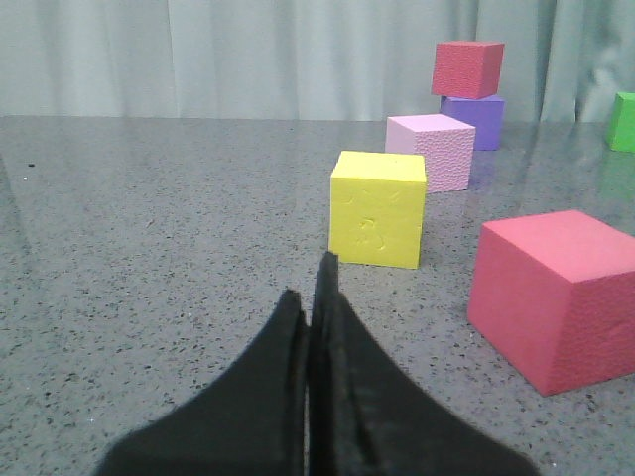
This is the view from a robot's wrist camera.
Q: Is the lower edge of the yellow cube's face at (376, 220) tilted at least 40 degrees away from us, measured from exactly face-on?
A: Nope
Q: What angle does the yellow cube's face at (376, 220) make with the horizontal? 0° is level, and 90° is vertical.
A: 89 degrees
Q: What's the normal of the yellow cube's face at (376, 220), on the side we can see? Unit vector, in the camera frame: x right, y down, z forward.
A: x=-0.17, y=0.42, z=-0.89
